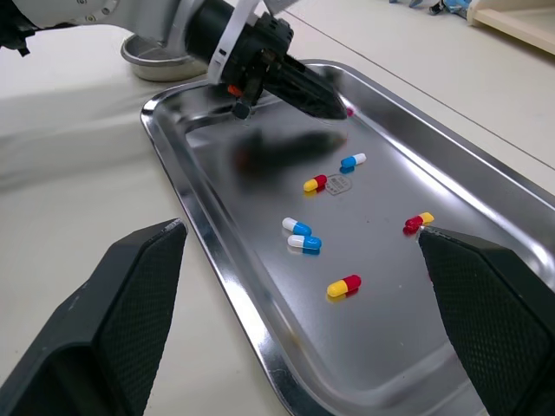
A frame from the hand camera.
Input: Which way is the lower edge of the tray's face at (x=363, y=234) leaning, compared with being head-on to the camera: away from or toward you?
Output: Toward
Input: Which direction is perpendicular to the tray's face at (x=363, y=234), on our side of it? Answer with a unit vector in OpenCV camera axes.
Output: [0.04, -0.69, -0.72]
